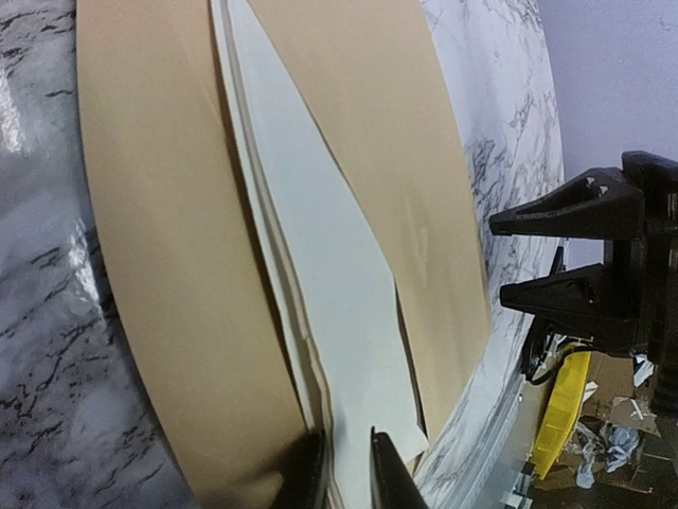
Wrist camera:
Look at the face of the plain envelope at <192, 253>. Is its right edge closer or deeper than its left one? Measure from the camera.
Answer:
deeper
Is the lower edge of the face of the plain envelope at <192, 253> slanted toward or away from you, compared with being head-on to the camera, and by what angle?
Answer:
away from me by 5°
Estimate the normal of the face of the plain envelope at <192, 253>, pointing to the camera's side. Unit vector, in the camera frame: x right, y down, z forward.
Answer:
x=0.71, y=0.09, z=-0.70
